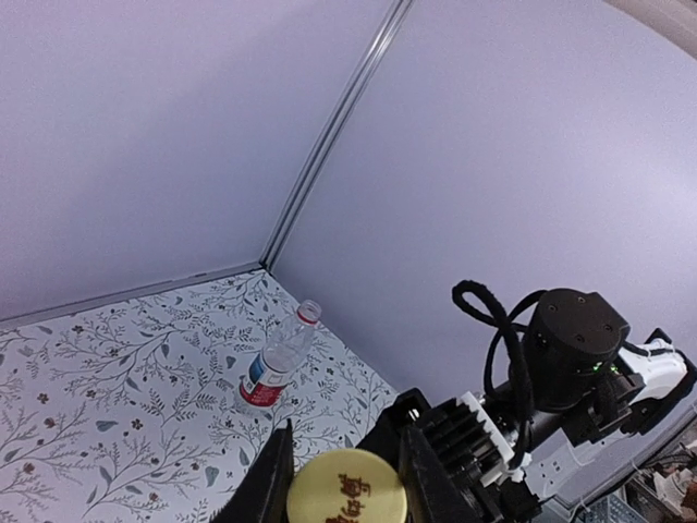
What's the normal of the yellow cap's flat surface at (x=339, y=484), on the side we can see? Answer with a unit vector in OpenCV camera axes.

x=-0.02, y=-0.77, z=-0.63

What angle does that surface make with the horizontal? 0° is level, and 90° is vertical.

31°

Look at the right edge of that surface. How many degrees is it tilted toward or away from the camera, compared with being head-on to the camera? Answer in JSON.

{"direction": "toward", "degrees": 2}

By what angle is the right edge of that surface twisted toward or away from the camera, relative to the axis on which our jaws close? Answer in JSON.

{"direction": "toward", "degrees": 1}

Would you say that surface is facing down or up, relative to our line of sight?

up

